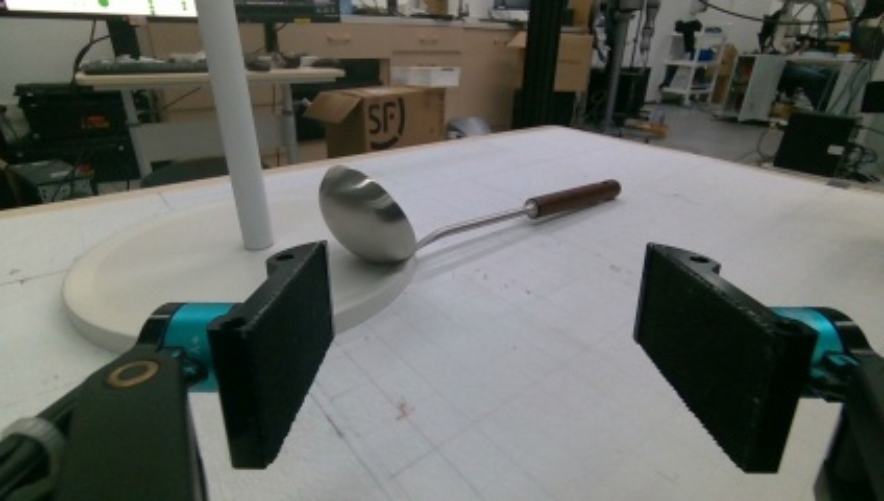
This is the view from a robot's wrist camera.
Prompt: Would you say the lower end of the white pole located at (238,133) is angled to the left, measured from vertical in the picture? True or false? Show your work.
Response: Ends: lower (260,249); upper (214,0)
Result: False

